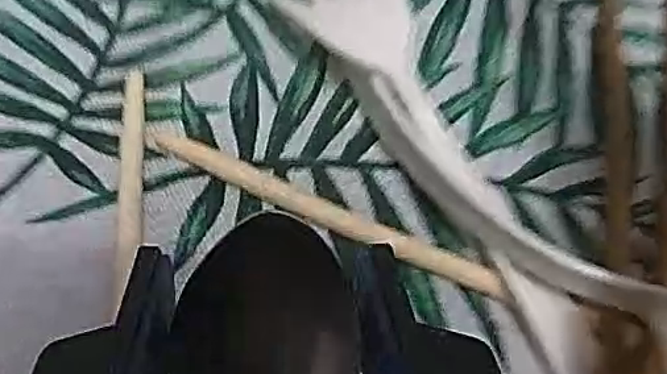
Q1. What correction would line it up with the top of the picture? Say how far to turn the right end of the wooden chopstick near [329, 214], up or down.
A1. turn it 24 degrees up

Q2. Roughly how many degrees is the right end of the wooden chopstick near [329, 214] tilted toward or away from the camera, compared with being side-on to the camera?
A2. 1 degree away

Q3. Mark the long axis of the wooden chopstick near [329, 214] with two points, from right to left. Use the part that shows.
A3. [510, 291] and [150, 133]

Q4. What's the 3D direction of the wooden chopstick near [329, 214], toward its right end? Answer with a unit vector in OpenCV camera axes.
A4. [0.91, 0.40, 0.00]

